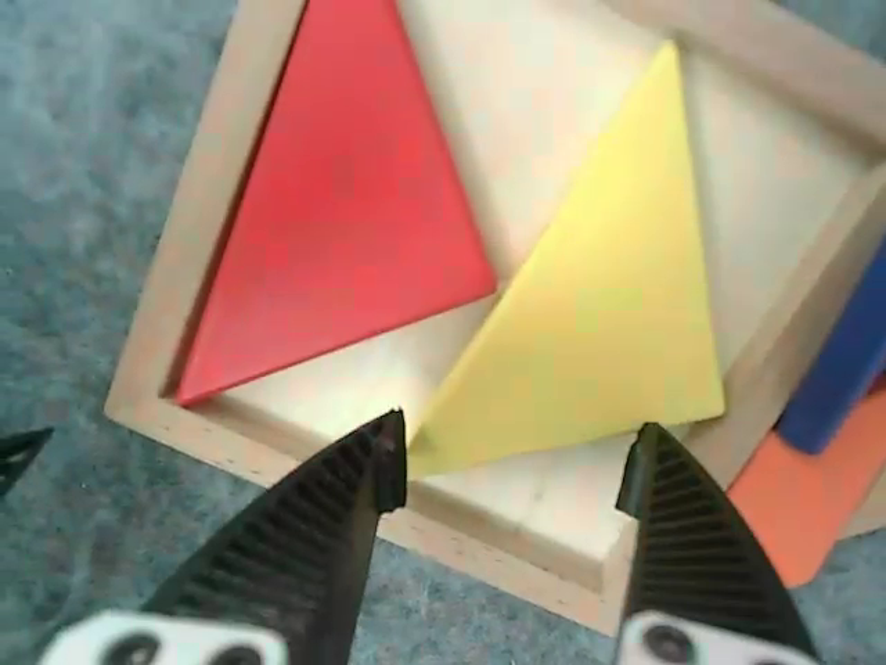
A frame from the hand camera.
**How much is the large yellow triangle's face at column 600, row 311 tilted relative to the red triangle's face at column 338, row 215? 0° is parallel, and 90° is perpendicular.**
1 degree

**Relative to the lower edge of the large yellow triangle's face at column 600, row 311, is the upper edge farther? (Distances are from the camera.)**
No

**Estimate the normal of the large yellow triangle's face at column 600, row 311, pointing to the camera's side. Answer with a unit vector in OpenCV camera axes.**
[-0.06, 0.27, -0.96]

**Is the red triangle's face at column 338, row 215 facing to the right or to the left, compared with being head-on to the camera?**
To the left

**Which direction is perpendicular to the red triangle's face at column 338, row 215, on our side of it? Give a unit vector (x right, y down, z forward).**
[-0.08, 0.26, -0.96]

